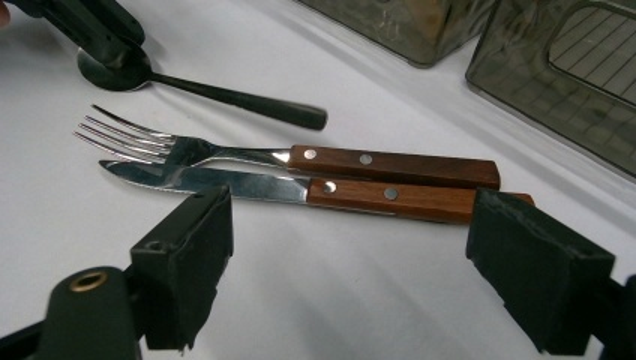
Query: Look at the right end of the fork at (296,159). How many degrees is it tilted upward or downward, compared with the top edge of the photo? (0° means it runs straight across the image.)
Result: 5° down
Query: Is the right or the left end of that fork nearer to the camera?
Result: right
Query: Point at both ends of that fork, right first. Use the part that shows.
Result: (500,177) and (73,140)
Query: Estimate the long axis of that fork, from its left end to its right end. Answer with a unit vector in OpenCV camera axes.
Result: [0.98, 0.09, -0.17]
